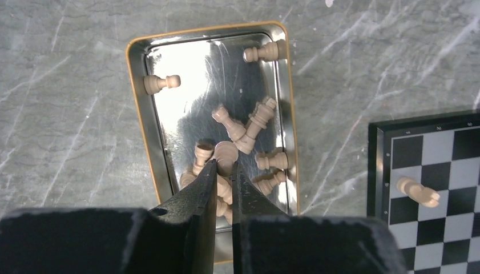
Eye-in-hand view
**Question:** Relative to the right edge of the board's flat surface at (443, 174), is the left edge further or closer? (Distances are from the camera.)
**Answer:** Closer.

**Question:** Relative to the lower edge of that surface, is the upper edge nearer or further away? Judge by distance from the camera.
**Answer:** Nearer.

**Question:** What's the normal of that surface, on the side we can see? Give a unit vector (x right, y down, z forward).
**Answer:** [0.09, 0.22, -0.97]

